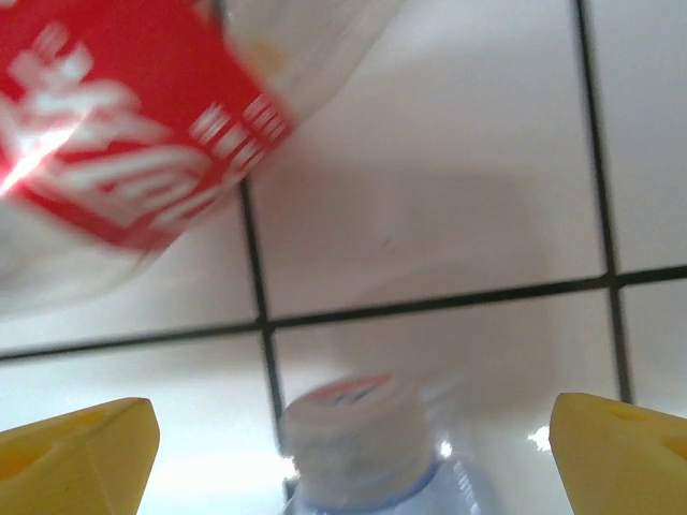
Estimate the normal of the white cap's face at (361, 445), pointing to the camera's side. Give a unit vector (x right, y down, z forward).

(-0.09, 0.04, -0.99)

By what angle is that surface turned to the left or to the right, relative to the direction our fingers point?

Left by 5°.

